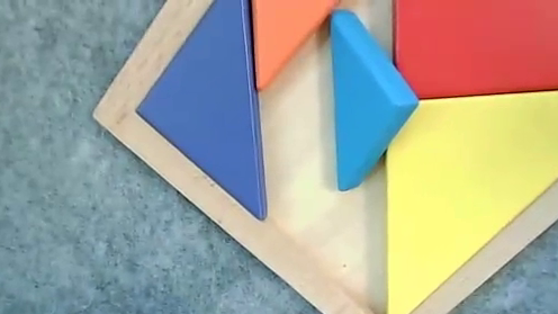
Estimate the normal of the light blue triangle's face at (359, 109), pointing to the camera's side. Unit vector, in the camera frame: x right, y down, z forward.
x=-0.82, y=0.15, z=-0.55
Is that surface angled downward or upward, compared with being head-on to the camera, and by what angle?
7° down.
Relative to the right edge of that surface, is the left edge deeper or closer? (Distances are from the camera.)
Deeper.
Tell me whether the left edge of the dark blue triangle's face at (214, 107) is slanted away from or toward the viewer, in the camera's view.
Away.
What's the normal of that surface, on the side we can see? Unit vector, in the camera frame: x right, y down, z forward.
x=-0.16, y=0.14, z=-0.98
